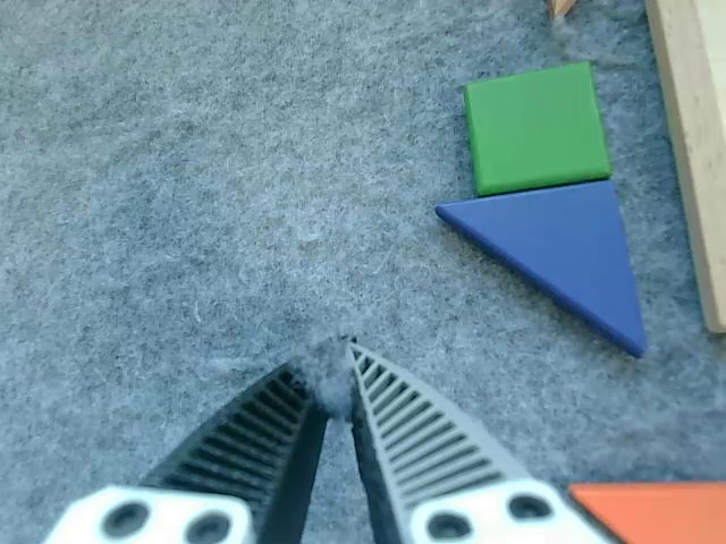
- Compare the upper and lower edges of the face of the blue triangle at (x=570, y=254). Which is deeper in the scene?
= upper
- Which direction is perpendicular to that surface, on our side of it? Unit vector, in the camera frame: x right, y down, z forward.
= (-0.26, -0.19, -0.95)
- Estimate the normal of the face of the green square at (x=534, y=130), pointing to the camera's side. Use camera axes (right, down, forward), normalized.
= (-0.26, -0.19, -0.95)
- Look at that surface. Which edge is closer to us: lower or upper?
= lower
